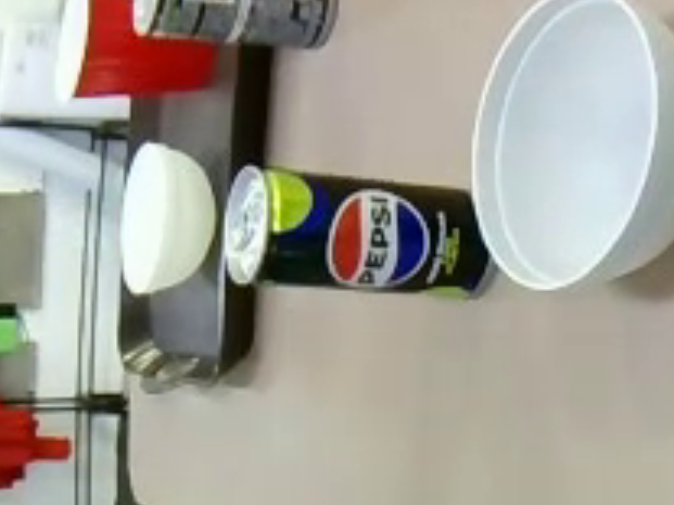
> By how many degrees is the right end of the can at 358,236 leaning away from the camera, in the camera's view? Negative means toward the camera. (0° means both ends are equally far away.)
24
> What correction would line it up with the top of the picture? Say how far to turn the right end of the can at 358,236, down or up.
Turn it 7° up.
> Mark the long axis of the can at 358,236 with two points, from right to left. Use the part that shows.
492,253 and 224,222
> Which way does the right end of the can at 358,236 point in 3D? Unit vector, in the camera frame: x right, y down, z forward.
x=0.92, y=0.11, z=0.38
